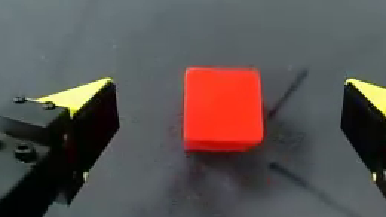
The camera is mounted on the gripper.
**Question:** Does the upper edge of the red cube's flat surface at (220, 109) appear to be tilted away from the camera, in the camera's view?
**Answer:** yep

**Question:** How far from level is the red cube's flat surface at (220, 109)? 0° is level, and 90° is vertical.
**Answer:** 1 degree

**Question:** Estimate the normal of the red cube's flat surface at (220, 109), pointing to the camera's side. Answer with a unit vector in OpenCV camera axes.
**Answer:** [0.04, -0.26, -0.96]

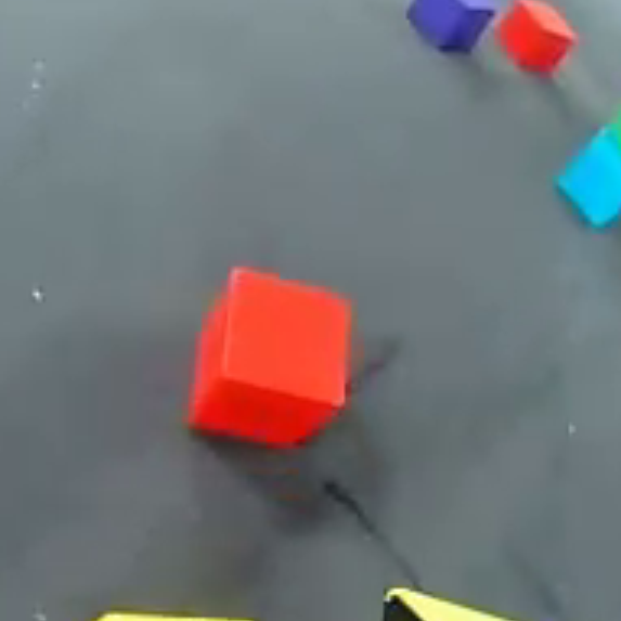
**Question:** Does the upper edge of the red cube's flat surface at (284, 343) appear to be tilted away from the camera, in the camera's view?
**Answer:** yep

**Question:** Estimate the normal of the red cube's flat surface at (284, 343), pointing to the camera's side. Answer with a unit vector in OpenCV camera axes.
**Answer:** [0.40, -0.49, -0.77]

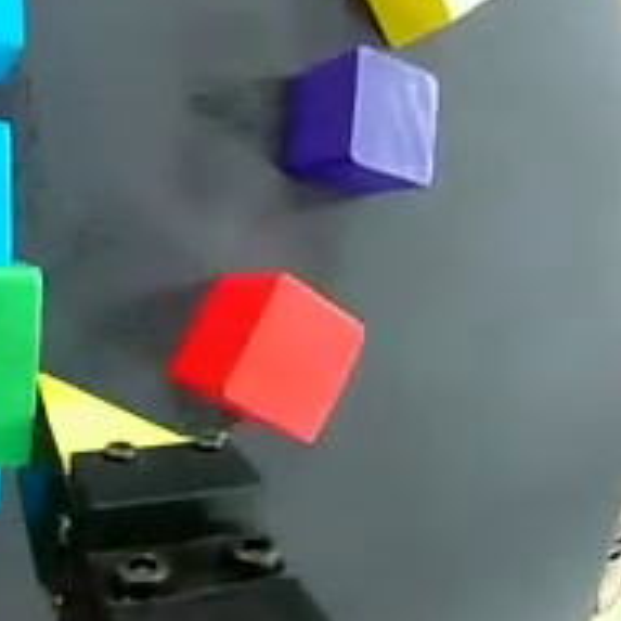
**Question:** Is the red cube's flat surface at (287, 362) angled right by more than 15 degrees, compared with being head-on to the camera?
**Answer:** yep

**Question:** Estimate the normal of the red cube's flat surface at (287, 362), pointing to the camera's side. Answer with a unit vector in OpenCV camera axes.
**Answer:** [0.58, 0.04, -0.81]

